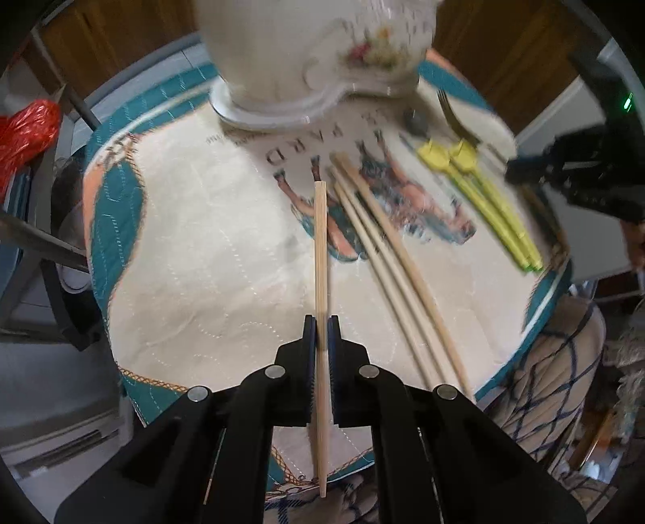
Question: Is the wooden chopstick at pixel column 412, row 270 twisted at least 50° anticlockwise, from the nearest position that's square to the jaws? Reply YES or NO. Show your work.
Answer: Ends: upper column 337, row 150; lower column 470, row 398
Axis, lower to upper (right, down, forward): [-0.47, -0.87, 0.14]
Fingers: [-0.02, -0.25, 0.97]
Result: NO

